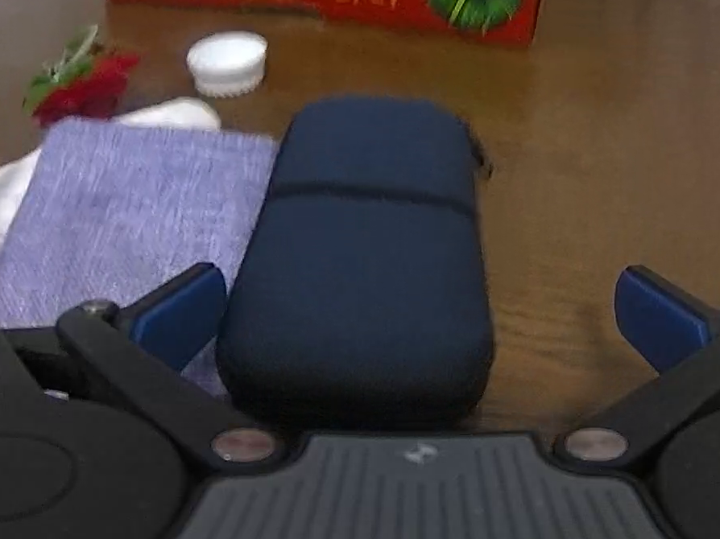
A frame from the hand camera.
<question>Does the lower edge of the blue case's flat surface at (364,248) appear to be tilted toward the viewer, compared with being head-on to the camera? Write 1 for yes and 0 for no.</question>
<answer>1</answer>
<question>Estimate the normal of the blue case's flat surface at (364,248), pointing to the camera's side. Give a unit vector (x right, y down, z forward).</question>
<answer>[0.00, -0.69, -0.72]</answer>
